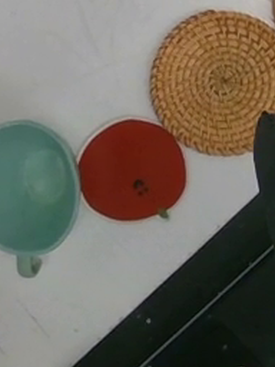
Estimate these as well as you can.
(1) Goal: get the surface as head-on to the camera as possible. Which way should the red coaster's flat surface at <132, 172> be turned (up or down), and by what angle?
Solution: turn it up by 9 degrees
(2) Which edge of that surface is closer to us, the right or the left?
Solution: right
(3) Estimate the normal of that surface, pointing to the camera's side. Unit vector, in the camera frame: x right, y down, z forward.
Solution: (-0.18, 0.17, -0.97)
